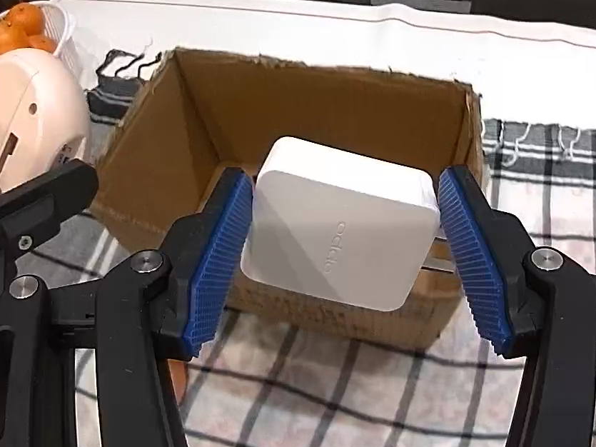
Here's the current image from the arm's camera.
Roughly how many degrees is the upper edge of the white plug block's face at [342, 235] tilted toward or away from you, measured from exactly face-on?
38 deg toward me
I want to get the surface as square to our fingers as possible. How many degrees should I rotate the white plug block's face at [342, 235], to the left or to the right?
turn it 3 deg to the right
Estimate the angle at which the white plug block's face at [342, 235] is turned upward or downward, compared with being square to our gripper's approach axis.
1 deg downward
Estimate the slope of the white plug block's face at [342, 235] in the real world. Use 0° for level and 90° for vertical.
63 deg
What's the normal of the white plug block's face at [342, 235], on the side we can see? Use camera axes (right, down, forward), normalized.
[-0.15, 0.59, -0.79]
